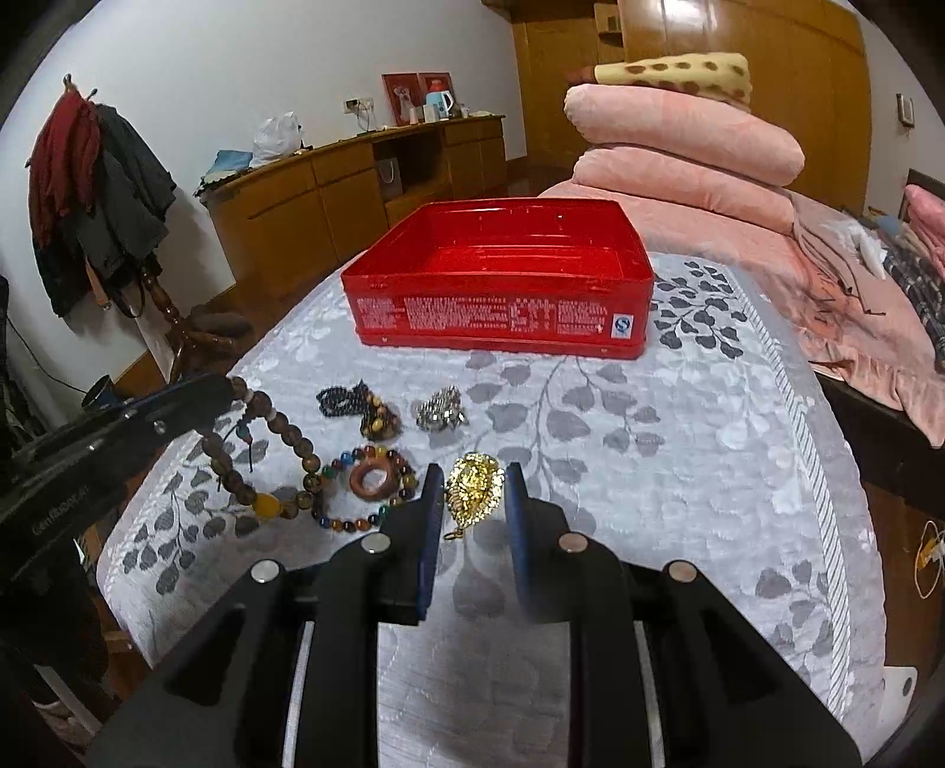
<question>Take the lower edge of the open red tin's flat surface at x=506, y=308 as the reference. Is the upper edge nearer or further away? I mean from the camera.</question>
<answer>Nearer</answer>
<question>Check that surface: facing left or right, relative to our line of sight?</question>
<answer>Left</answer>
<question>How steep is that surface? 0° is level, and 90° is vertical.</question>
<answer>89 degrees</answer>
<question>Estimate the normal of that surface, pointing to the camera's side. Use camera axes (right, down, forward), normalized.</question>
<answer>(-0.22, 0.66, -0.71)</answer>
